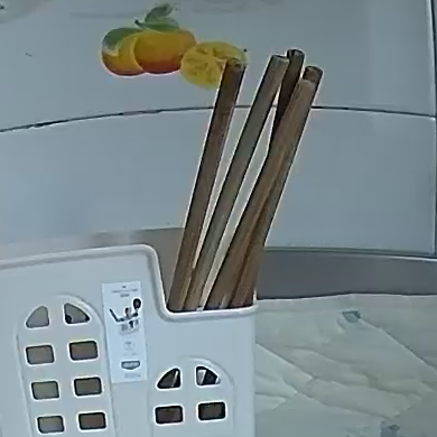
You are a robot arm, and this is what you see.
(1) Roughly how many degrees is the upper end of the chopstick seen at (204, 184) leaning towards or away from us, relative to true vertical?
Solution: Towards by 34 degrees.
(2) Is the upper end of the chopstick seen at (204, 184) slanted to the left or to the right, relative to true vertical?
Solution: Right.
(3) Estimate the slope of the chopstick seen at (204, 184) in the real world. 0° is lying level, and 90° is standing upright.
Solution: 54 degrees.
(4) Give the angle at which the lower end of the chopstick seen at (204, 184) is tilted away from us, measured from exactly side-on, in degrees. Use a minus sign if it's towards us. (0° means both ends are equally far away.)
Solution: 37
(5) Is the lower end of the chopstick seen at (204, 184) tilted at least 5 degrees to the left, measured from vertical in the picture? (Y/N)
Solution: Y
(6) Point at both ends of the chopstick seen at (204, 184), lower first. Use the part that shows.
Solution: (173, 309) and (237, 60)
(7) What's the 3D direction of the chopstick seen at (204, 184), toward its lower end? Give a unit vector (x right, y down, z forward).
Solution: [-0.21, 0.76, 0.62]
